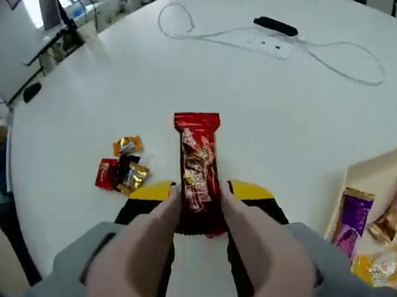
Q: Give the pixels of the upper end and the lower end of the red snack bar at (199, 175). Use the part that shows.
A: (196, 112) and (202, 236)
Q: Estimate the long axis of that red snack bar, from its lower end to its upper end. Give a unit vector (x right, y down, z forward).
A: x=-0.04, y=-0.90, z=0.42
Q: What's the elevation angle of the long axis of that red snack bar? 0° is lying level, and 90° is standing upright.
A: 4°
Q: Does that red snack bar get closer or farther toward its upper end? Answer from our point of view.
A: farther
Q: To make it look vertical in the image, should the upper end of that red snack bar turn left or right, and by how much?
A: turn it 3° right
